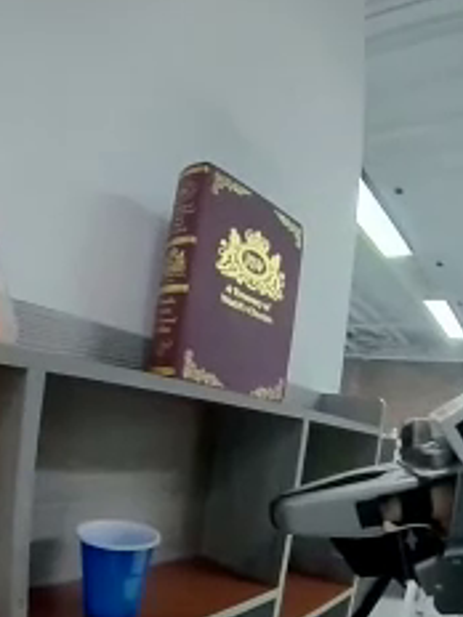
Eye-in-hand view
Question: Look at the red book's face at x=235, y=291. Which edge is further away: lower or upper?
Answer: the upper edge

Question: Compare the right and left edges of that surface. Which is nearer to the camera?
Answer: the left edge

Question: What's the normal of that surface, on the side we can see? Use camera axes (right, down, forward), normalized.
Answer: x=0.68, y=-0.13, z=-0.72

